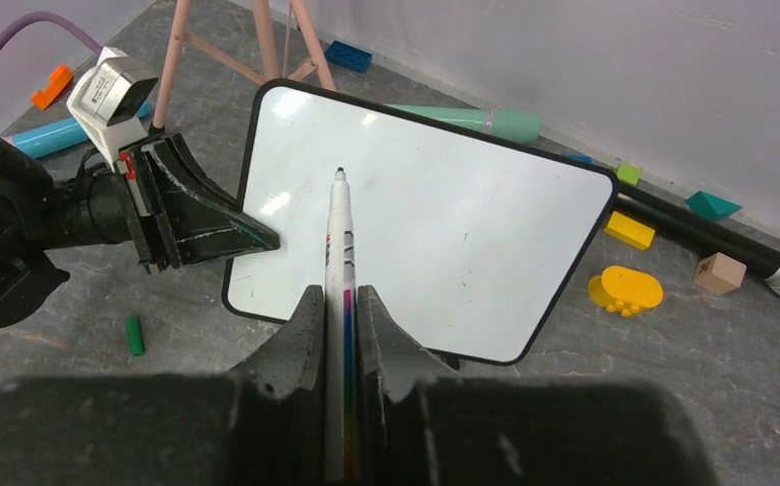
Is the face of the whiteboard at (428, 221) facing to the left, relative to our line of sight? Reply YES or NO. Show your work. Normal (right, down, forward): (0.10, 0.43, -0.90)
Result: NO
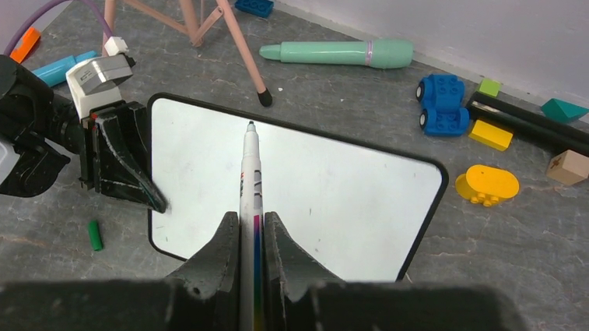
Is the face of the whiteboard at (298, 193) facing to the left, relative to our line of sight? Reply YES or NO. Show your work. Normal (right, down, forward): (-0.20, 0.37, -0.91)
Result: YES
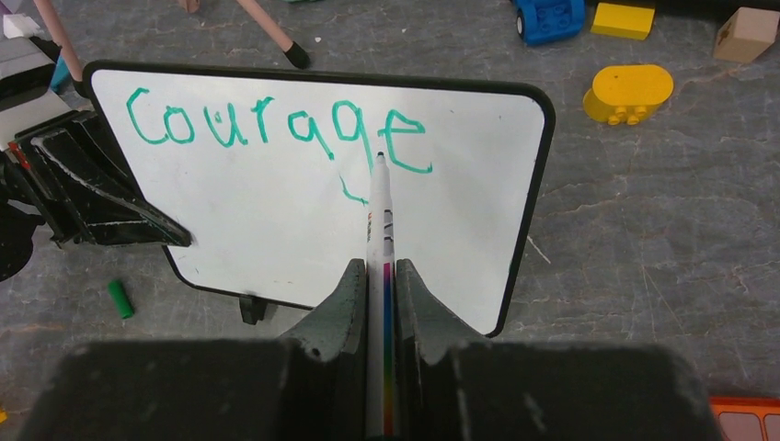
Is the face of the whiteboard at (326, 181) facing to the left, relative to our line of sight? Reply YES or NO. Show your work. Normal (right, down, forward): (-0.21, 0.59, -0.78)
Result: YES
